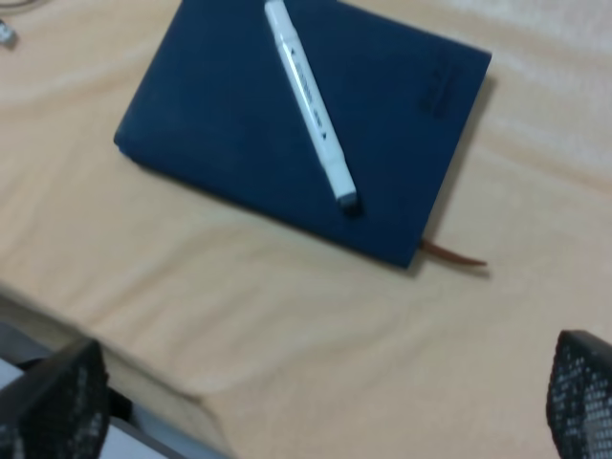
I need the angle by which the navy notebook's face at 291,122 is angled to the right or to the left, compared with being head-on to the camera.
left by 5 degrees
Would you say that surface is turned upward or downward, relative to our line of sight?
up
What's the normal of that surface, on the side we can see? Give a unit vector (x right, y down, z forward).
[-0.05, -0.17, -0.98]
